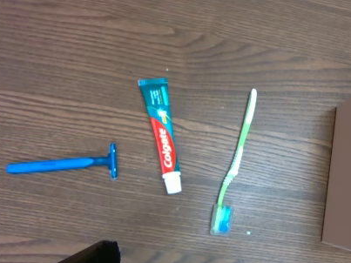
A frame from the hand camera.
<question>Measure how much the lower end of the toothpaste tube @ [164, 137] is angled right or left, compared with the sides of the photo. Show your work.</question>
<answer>Ends: lower [174, 193]; upper [153, 78]
Result: right by 10°</answer>
